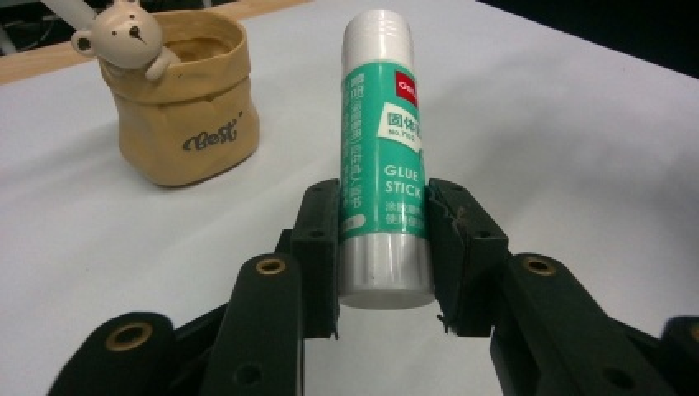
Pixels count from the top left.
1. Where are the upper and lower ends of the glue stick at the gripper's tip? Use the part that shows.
(380,9) and (384,309)
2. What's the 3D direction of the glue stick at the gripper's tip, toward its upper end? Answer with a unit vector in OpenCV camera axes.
[0.02, -0.92, 0.40]
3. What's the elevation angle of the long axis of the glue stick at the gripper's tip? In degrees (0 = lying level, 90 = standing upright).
19°.
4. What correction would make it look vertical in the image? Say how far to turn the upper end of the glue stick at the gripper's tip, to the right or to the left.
Turn it to the right by 1°.
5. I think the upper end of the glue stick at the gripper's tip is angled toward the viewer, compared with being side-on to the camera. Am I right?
No.
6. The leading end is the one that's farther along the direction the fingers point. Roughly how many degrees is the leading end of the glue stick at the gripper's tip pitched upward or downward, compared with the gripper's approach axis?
Upward by 49°.
